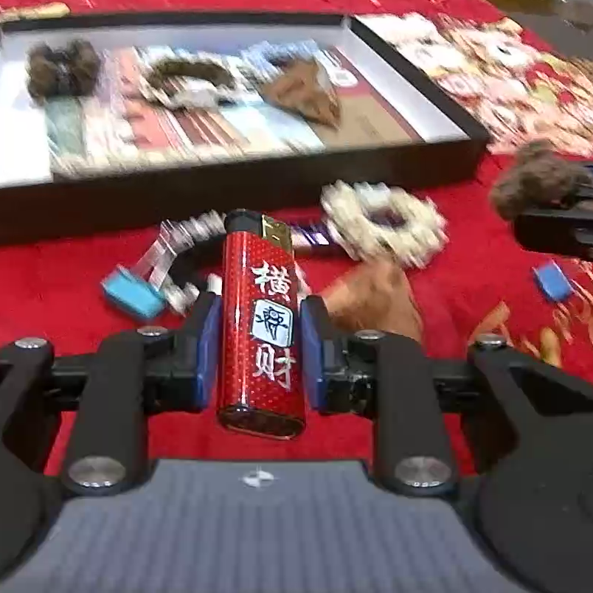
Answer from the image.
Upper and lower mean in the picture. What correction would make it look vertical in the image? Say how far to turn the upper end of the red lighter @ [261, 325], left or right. turn it right by 2 deg
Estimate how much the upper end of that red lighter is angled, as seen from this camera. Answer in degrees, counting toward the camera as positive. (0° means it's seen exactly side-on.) -42
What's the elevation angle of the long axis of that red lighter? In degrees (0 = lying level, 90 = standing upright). 4 deg
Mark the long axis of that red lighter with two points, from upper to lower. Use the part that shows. [258, 209] and [264, 439]
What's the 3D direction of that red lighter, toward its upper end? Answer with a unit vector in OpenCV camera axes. [-0.07, -0.73, 0.68]
